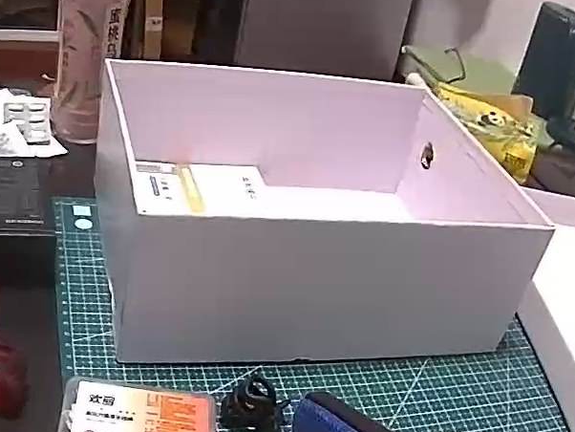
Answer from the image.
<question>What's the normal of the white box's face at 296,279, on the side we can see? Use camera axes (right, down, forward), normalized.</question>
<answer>(0.28, 0.56, -0.78)</answer>
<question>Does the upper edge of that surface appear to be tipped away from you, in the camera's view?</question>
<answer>No</answer>
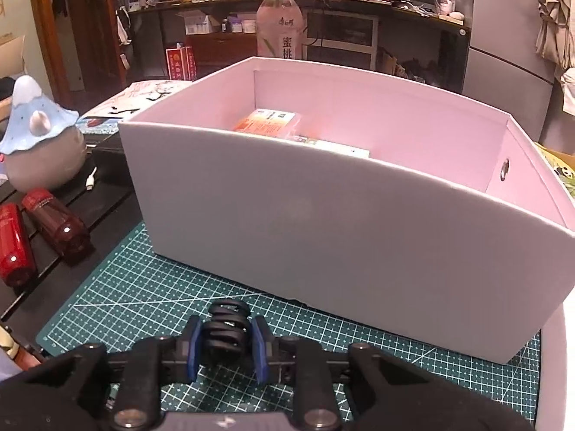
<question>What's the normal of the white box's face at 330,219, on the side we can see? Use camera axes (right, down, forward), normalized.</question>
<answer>(-0.32, 0.55, -0.77)</answer>
